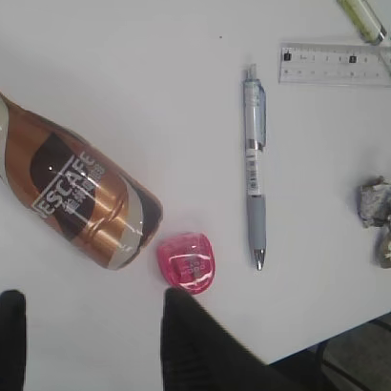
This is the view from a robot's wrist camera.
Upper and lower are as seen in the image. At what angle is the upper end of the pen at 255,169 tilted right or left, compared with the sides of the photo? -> 1° left
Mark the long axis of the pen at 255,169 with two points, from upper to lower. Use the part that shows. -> 253,65 and 258,270
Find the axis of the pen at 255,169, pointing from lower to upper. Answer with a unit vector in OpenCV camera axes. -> [-0.03, -1.00, -0.04]
